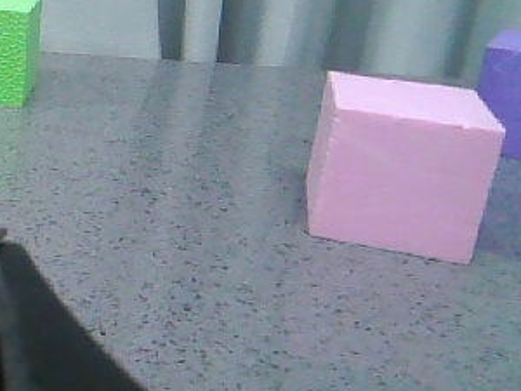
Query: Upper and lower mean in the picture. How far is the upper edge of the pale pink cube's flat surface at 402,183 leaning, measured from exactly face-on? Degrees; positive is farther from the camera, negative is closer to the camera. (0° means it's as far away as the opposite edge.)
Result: -21
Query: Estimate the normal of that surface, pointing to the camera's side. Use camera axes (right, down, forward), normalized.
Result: [-0.05, 0.37, -0.93]
